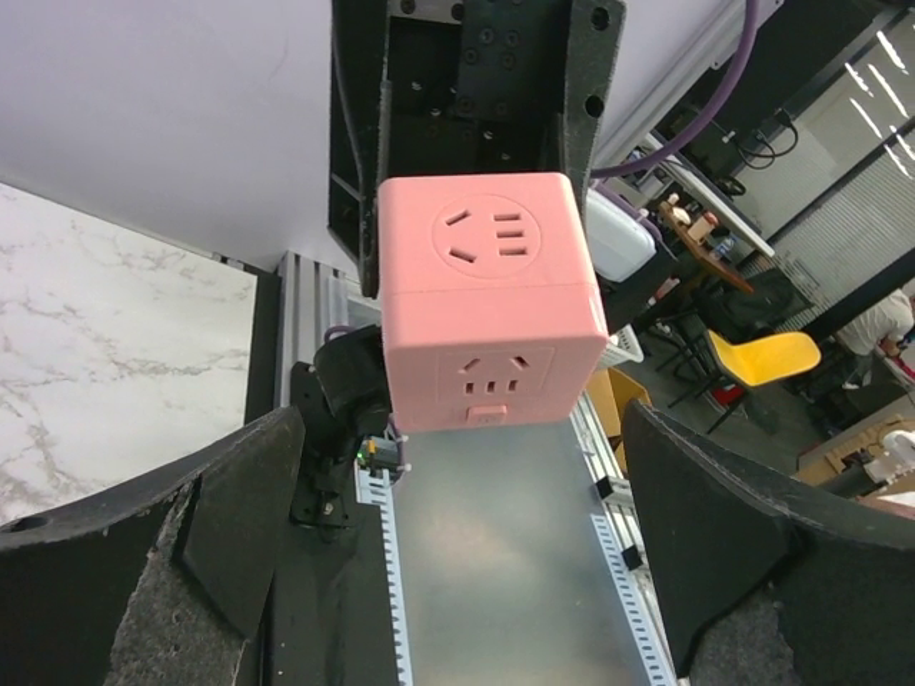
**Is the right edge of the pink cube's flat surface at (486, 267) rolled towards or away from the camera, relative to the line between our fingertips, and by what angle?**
3 degrees away from the camera.

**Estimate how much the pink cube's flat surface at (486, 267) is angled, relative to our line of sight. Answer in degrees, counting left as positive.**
-5

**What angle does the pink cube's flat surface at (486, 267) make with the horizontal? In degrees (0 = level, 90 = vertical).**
39 degrees.

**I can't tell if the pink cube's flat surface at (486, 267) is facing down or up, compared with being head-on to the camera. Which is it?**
Up.

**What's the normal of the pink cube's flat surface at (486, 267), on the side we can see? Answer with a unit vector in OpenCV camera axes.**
[0.03, -0.48, -0.87]

